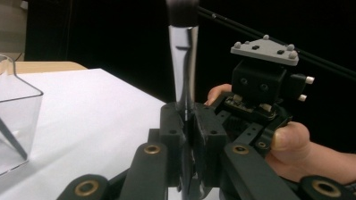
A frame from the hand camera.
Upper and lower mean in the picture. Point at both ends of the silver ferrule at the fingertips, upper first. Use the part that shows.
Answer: (184,25) and (186,120)
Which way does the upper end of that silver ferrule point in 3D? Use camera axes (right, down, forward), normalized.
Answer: [-0.04, -0.76, -0.65]
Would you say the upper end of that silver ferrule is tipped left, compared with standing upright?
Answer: yes
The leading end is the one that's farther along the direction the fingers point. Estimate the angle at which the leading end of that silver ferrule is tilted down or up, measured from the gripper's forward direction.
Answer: down by 65 degrees
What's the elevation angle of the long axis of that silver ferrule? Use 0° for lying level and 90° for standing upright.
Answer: 56 degrees
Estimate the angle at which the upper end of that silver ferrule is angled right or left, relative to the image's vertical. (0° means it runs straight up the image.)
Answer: left by 1 degree
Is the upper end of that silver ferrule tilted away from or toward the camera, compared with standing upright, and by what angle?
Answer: toward by 27 degrees
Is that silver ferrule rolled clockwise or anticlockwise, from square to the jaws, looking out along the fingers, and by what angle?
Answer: anticlockwise by 5 degrees
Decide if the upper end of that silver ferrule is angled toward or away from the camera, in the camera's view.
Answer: toward
